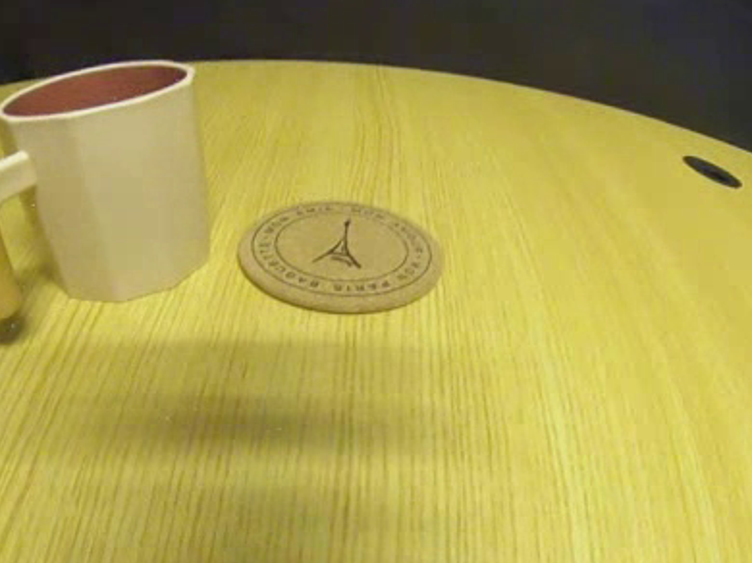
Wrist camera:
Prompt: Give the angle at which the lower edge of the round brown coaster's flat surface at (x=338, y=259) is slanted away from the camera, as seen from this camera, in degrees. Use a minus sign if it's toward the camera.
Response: -53

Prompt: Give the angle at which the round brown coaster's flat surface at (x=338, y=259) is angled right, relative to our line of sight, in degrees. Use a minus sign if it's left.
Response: 5

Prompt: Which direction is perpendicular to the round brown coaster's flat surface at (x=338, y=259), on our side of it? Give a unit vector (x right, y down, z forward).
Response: [0.10, -0.77, -0.63]

